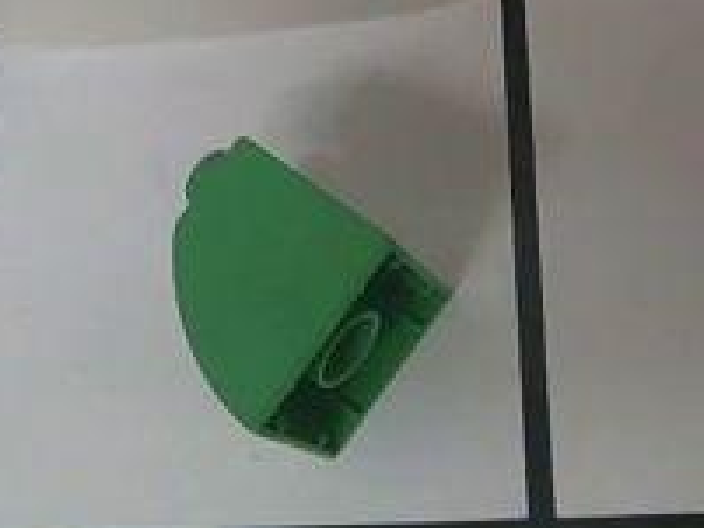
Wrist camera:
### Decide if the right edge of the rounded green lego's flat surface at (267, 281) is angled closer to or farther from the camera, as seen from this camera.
closer

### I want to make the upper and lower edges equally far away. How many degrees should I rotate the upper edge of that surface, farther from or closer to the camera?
turn it closer to the camera by 14°

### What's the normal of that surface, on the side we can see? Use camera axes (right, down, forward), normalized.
[-0.31, -0.24, -0.92]

